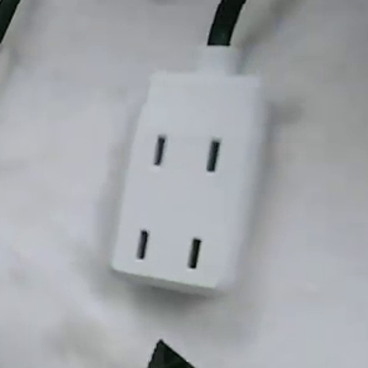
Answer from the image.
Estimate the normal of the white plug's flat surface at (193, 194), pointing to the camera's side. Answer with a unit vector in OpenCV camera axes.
(-0.25, -0.13, -0.96)
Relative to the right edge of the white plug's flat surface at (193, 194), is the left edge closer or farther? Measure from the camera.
Farther.
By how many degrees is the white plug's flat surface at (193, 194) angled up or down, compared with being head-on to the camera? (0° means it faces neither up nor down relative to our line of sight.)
Up by 7°.
